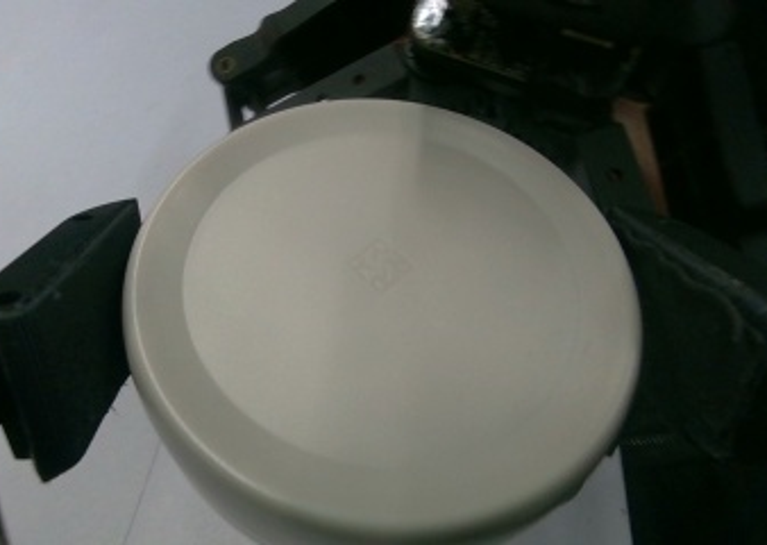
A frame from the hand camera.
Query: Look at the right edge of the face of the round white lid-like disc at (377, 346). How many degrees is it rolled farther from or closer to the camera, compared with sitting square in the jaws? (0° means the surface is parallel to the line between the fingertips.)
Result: 1 degree farther
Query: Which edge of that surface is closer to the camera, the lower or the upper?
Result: Lower
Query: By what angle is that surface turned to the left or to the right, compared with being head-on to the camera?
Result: 6 degrees right
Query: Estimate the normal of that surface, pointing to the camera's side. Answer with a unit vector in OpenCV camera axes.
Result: [0.10, -0.50, -0.86]
